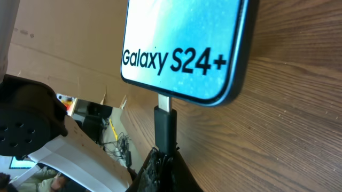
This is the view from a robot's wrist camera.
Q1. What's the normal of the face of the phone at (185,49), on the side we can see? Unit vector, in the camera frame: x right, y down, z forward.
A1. [-0.74, -0.05, -0.68]

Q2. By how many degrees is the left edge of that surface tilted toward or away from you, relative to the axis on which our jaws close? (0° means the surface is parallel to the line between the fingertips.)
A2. 48 deg away.

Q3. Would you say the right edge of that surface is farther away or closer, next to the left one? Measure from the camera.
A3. Closer.

